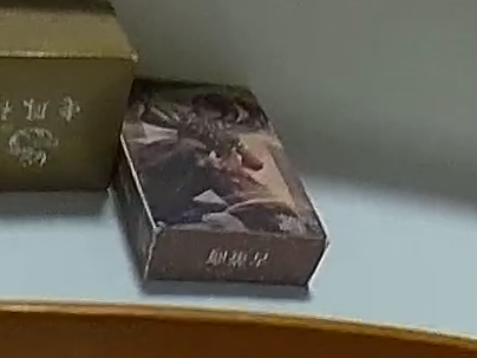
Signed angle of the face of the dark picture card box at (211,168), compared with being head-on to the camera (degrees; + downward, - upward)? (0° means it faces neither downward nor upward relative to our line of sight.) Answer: -53
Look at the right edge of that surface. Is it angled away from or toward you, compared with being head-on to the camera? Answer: away from me
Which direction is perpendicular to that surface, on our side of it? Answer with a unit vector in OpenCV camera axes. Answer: x=0.28, y=-0.77, z=-0.58
